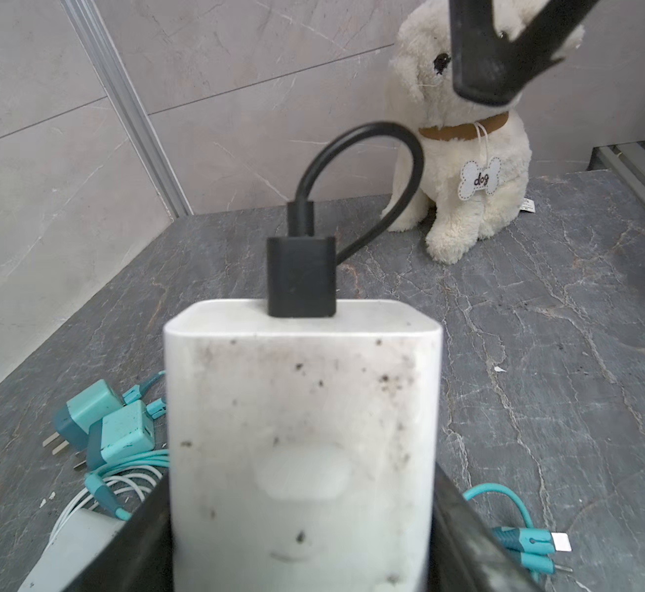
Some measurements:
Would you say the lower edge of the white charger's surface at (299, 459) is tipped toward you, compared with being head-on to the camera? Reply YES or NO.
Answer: NO
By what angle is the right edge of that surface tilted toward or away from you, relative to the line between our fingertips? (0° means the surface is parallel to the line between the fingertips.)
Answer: 1 deg toward.
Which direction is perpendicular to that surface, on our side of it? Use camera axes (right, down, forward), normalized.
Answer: [0.05, 0.10, -0.99]
